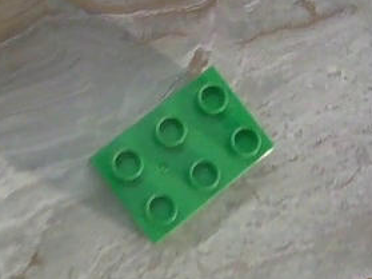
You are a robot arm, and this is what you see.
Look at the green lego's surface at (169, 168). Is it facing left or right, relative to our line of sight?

Right.

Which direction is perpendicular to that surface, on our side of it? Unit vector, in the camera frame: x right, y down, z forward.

x=0.22, y=-0.08, z=-0.97

